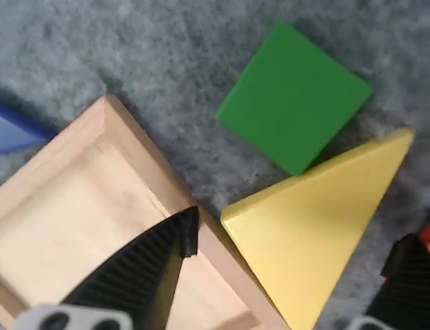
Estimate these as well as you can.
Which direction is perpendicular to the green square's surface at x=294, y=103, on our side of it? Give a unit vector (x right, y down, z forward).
[-0.12, 0.35, -0.93]
